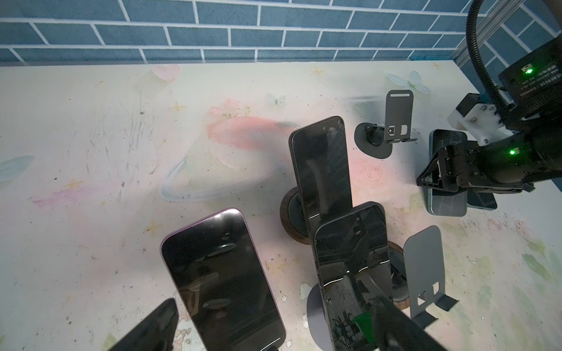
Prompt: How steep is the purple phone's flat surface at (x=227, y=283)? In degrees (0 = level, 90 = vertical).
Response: 31 degrees.

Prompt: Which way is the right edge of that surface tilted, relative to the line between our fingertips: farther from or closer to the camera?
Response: Farther.

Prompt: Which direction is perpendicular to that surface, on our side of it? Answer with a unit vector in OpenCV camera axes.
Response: (0.40, 0.00, -0.92)

